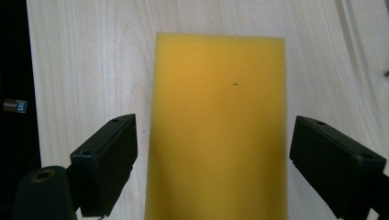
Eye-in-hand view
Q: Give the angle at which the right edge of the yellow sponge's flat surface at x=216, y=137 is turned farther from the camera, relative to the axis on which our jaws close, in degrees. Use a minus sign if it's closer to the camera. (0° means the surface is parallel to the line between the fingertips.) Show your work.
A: Normal (right, down, forward): x=-0.01, y=-0.11, z=-0.99
Line between the fingertips: x=1.00, y=0.01, z=0.01
Result: -1
